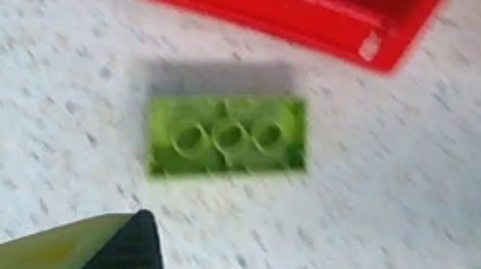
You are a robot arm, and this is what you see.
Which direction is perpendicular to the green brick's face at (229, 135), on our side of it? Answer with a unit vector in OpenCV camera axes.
(0.17, 0.05, -0.98)
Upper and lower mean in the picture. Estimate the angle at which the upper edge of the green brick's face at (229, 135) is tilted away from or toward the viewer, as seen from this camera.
3 degrees toward.
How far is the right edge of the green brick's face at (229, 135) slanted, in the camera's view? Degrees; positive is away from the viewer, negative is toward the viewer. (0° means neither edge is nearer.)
9
